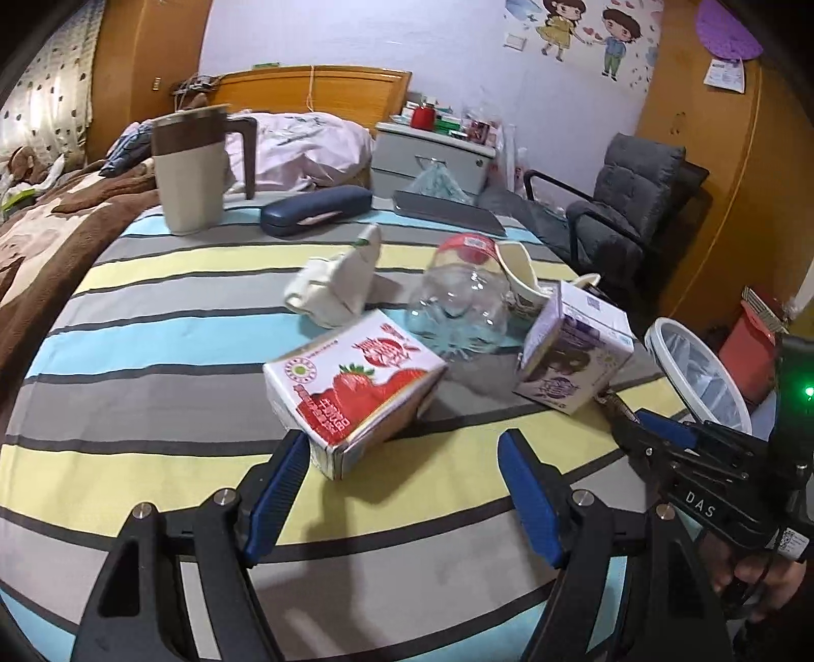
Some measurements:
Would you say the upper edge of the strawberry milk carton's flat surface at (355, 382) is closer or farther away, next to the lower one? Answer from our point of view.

farther away

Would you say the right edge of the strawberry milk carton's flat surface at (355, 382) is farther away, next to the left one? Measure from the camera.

yes

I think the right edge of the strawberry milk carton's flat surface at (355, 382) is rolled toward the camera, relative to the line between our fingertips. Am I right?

no

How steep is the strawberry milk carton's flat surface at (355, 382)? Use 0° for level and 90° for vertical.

4°

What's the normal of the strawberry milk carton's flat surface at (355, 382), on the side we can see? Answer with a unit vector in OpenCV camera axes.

[0.26, -0.69, -0.67]

